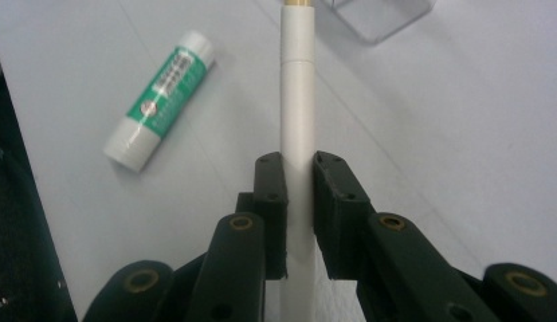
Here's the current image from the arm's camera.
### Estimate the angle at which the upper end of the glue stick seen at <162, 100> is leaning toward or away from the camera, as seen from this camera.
away by 14°

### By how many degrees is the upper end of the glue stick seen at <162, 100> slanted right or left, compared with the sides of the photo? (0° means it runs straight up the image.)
right by 34°

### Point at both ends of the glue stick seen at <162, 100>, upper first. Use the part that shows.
<204, 38> and <120, 163>

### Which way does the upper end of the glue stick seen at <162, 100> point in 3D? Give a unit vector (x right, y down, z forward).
x=0.45, y=-0.86, z=0.25

